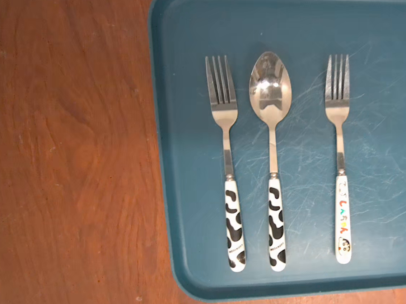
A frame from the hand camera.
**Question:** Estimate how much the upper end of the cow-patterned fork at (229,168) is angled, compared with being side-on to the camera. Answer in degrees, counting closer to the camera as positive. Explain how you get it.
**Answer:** Ends: upper (218,55); lower (238,271)
Axis, lower to upper (right, down, forward): (-0.07, -0.99, 0.12)
Result: -4

